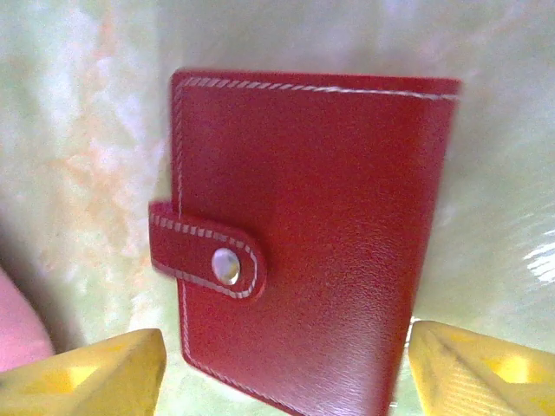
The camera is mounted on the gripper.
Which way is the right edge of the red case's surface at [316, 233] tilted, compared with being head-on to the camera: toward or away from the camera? Toward
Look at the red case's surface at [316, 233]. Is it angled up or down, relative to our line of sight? Down
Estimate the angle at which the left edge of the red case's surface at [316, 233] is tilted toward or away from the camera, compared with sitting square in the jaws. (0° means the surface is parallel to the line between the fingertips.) 23° away
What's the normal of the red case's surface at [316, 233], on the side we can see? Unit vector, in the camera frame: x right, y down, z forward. (-0.40, 0.27, -0.88)
